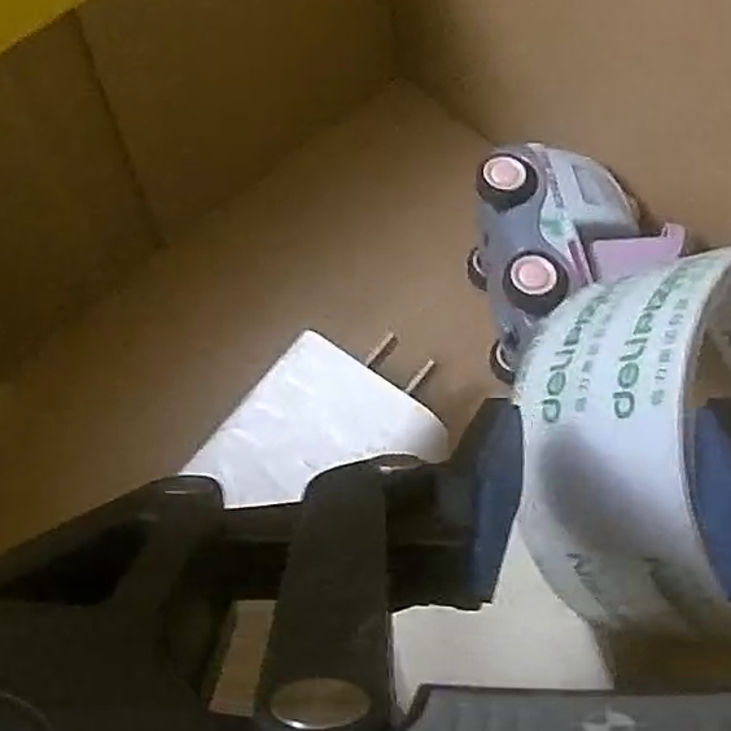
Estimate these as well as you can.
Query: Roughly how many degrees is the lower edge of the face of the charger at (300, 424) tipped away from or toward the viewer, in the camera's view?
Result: Toward the viewer by 25°.
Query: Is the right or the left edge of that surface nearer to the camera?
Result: The right edge.
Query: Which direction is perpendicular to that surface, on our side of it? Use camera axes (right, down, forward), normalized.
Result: x=-0.15, y=-0.46, z=-0.87
